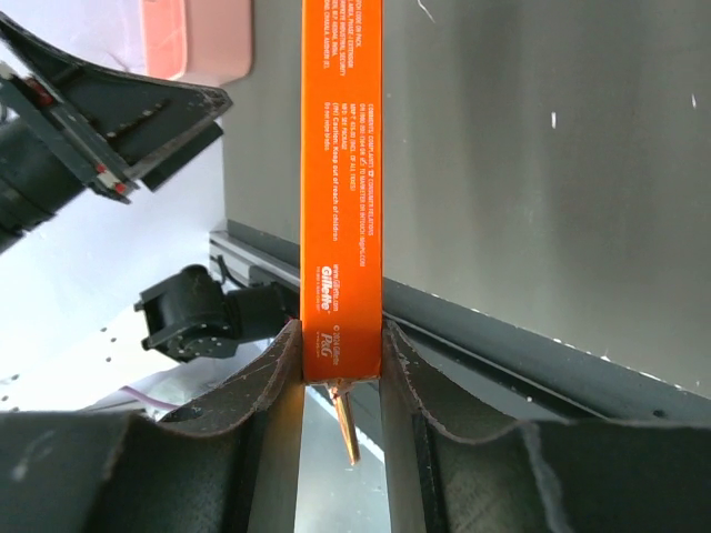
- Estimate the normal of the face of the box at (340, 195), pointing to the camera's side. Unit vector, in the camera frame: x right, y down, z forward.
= x=0.03, y=-0.01, z=-1.00
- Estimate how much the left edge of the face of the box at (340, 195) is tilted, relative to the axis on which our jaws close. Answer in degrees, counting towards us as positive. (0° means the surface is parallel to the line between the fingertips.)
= 1
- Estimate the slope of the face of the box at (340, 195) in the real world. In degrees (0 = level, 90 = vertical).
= 58 degrees
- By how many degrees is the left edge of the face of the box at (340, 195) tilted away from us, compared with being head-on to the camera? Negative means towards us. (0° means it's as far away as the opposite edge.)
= 0
